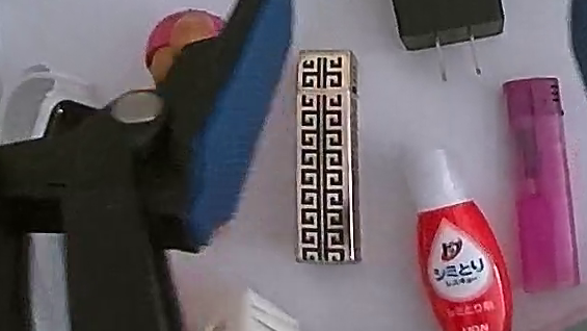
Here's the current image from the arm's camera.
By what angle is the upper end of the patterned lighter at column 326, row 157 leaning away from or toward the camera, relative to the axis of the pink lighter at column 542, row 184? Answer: 0°
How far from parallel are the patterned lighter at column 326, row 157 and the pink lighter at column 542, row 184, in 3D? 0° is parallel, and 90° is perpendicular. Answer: 1°
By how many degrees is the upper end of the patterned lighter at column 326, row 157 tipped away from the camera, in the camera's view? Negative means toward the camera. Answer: 5
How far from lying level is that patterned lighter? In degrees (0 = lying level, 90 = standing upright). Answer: 0°
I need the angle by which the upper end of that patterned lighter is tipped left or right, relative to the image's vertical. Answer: left by 2°
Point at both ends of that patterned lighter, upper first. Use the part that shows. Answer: column 325, row 50 and column 330, row 263
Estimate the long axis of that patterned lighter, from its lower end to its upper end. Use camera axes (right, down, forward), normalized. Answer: [0.01, -1.00, 0.08]
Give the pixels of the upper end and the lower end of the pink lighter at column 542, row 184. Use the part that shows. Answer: column 530, row 77 and column 551, row 290
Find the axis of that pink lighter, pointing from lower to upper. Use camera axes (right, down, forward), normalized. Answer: [0.02, -1.00, 0.08]
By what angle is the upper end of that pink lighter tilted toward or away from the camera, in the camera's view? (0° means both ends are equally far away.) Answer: away from the camera by 2°
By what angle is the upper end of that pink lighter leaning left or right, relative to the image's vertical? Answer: left by 6°
